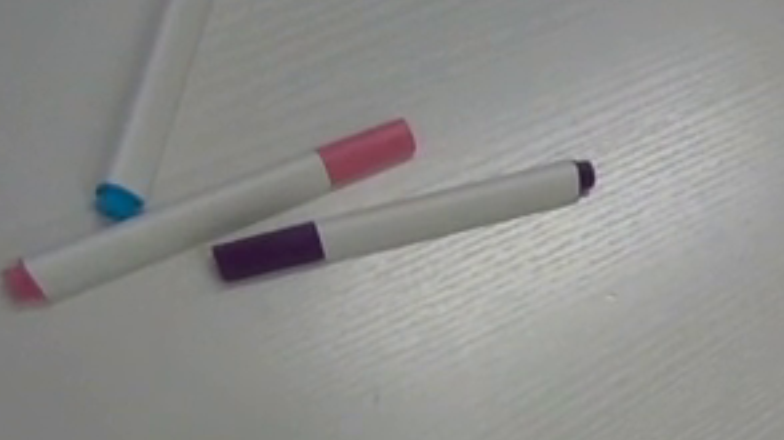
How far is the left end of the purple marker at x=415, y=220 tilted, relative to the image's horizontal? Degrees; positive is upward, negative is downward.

-13

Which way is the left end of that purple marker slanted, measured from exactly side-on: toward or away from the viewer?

toward

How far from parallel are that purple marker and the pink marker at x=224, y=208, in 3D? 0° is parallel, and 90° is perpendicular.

10 deg

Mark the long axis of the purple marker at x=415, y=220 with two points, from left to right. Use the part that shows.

x=217, y=267 and x=596, y=177

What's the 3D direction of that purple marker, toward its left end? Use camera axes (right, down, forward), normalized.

x=-0.96, y=0.26, z=-0.14

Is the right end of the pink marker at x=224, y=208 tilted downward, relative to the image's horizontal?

no

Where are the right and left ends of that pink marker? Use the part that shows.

x=411, y=134 and x=9, y=293

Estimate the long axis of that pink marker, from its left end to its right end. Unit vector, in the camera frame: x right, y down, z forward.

x=0.89, y=-0.42, z=0.18

